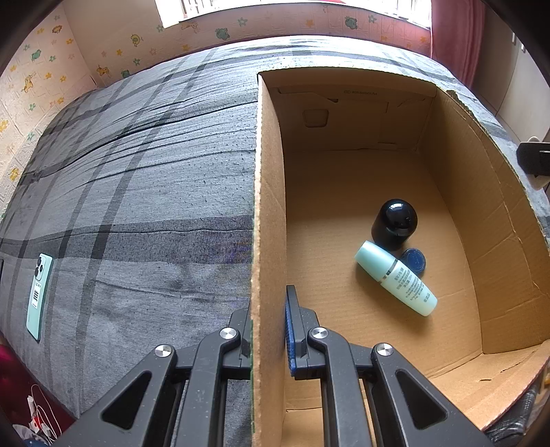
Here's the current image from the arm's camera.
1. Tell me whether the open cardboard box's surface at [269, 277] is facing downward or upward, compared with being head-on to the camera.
upward
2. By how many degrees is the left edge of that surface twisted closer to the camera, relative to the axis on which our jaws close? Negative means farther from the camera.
70
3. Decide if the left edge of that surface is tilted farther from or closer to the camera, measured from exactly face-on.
closer to the camera
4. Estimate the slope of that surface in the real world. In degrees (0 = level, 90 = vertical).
76 degrees
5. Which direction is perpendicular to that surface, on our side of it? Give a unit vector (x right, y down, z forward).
(0.95, -0.17, -0.26)
